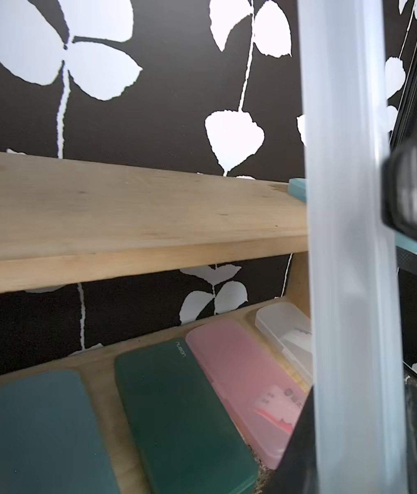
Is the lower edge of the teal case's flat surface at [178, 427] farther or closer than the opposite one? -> Closer
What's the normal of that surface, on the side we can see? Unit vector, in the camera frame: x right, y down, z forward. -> x=0.06, y=-0.90, z=-0.43
